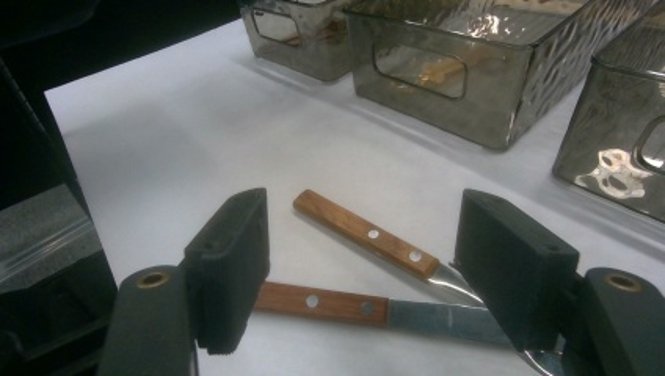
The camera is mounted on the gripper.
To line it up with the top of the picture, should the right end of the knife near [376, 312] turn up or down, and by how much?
Turn it 8° up.
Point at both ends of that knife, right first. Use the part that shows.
[510, 329] and [256, 296]
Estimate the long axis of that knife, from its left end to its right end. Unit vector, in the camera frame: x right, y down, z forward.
(0.98, 0.06, -0.21)
